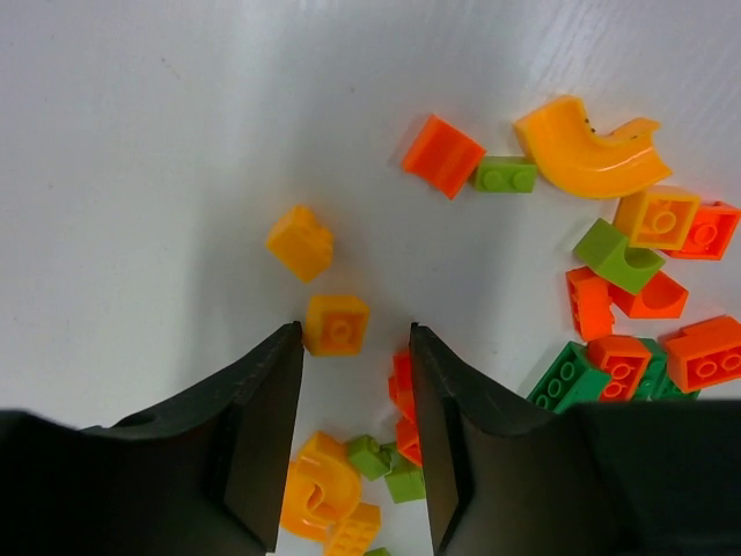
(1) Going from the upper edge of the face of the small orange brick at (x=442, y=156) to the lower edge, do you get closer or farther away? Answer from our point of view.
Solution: farther away
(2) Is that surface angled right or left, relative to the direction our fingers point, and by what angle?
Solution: 12° left
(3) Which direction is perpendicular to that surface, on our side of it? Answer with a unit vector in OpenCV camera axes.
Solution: x=-0.19, y=0.40, z=-0.90
